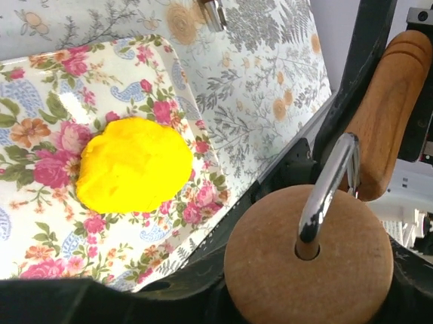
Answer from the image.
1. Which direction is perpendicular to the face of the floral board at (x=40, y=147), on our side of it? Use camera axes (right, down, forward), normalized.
(0.73, -0.02, -0.69)
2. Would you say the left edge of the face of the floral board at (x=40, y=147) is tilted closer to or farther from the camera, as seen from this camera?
closer
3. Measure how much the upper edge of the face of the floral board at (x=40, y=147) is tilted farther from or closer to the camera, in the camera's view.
3° farther
